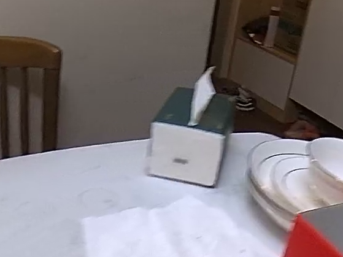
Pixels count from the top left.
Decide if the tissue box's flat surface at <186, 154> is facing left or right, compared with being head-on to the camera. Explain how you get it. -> Normal (right, down, forward): x=-0.21, y=0.37, z=-0.90
Result: Left
